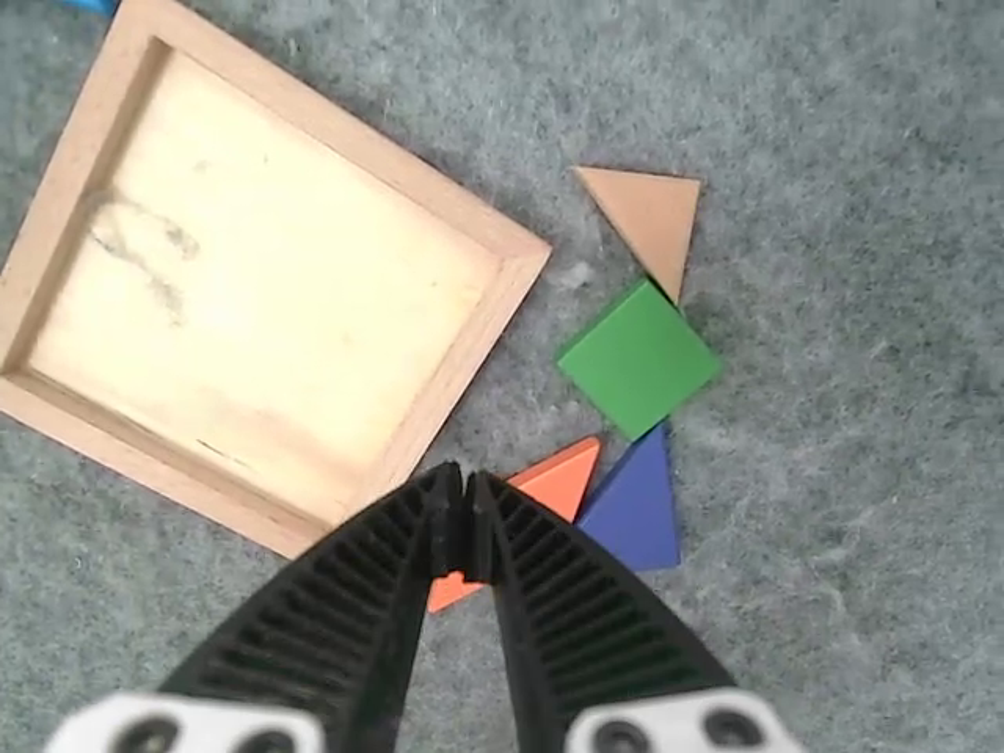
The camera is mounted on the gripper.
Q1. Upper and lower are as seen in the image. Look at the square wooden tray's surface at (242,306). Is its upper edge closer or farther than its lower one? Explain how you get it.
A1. Normal (right, down, forward): (0.05, 0.28, -0.96)
Result: closer

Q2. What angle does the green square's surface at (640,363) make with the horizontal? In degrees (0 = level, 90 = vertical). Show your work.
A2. Normal (right, down, forward): (0.04, 0.29, -0.96)
Up: (0.07, 0.28, -0.96)
Result: 2°

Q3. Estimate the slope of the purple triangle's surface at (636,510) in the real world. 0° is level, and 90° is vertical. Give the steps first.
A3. Normal (right, down, forward): (0.04, 0.21, -0.98)
Up: (0.07, 0.28, -0.96)
Result: 4°

